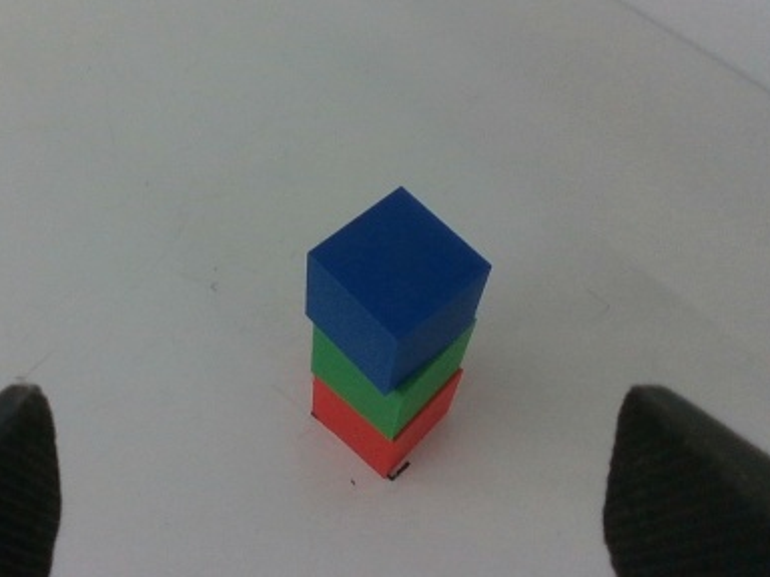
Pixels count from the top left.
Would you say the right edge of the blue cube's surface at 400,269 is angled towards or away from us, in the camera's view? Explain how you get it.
Normal (right, down, forward): x=0.13, y=-0.43, z=-0.89
Result: Away
